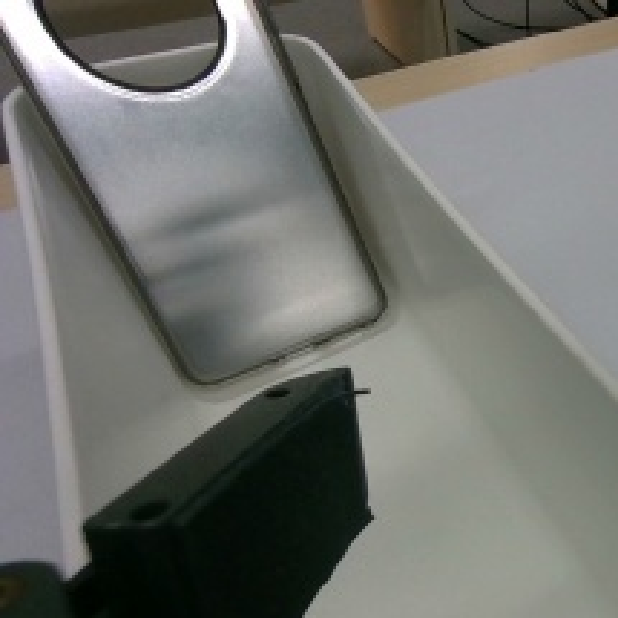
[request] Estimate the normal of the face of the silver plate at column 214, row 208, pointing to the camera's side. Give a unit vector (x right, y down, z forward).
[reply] (0.11, 0.05, -0.99)
